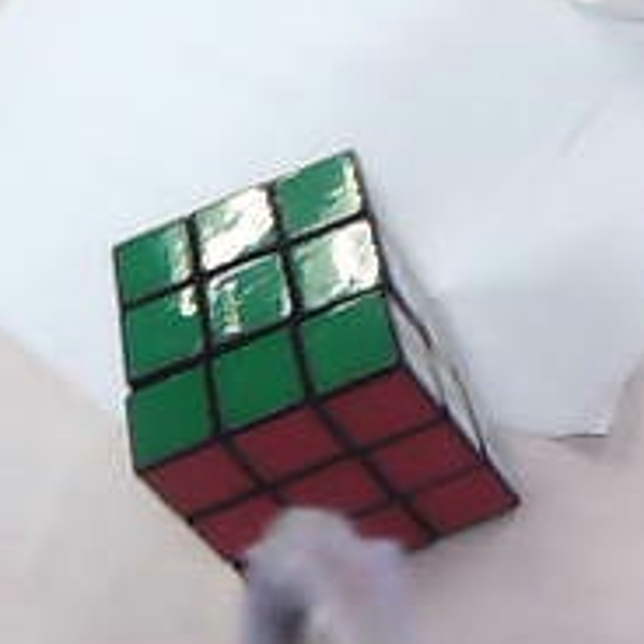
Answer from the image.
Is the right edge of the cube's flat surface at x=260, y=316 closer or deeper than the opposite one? closer
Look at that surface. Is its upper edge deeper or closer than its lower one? deeper
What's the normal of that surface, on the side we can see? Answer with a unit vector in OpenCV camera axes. x=-0.38, y=-0.53, z=-0.76
